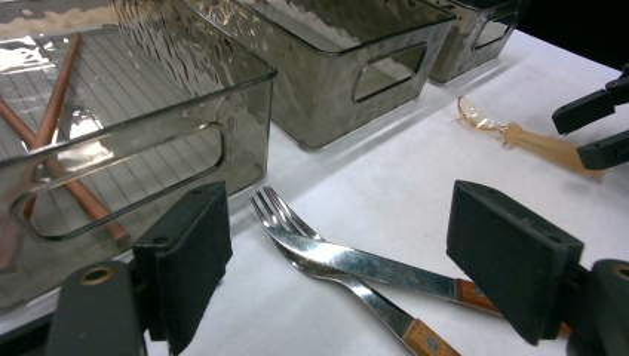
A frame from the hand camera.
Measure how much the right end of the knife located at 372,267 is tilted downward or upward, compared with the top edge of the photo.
16° down
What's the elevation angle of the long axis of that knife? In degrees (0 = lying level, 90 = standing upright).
2°
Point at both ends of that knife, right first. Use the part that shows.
500,304 and 263,235
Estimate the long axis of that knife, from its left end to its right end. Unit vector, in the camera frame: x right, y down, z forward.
[0.96, 0.26, -0.10]
